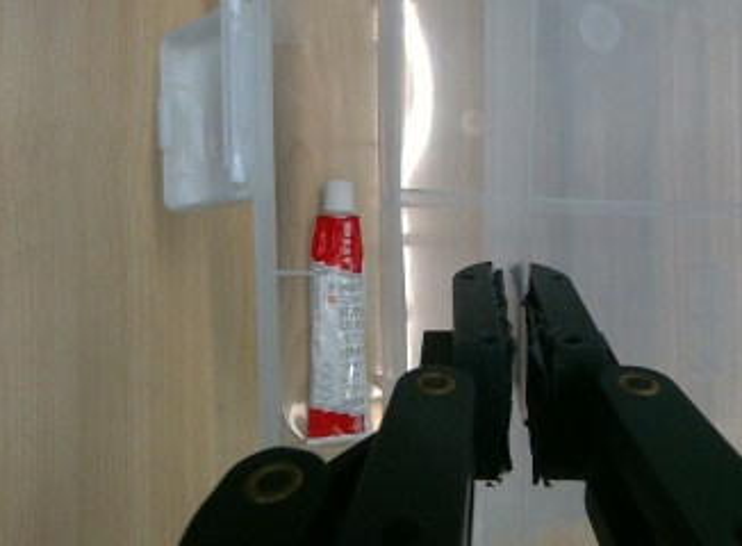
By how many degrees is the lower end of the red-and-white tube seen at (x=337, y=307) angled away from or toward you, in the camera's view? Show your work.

Ends: lower (x=340, y=437); upper (x=335, y=180)
Axis, upper to lower (right, down, forward): (0.02, 1.00, -0.07)
Result: 0 degrees

